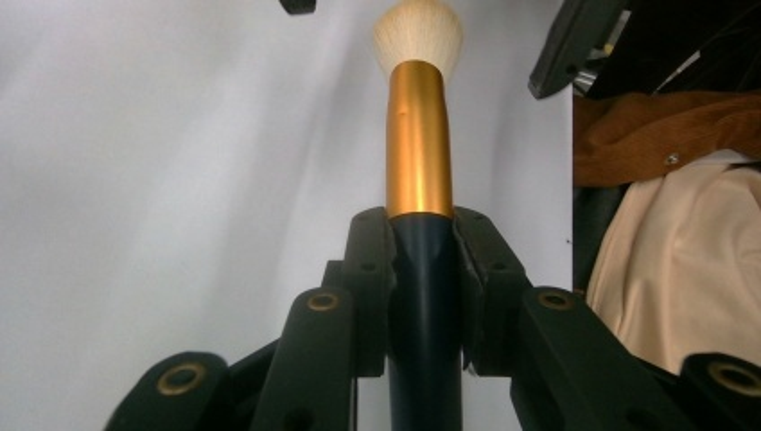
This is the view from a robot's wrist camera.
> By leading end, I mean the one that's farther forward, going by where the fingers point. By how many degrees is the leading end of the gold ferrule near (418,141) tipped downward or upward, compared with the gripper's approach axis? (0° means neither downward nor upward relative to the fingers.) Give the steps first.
Ends: upper (417,61); lower (419,217)
Axis, lower to upper (right, down, forward): x=0.02, y=-0.93, z=0.36
Fingers: x=0.00, y=-0.30, z=0.95
Result: 52 deg up
